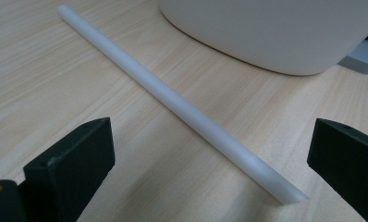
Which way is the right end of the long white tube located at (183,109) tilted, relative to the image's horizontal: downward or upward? down
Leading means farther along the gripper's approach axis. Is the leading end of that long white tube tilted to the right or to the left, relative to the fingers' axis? left
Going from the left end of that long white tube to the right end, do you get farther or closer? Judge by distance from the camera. closer
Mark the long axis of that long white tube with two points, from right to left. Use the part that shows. (301,205) and (59,7)
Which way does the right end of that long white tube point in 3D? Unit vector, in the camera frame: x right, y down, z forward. [0.73, 0.60, -0.32]
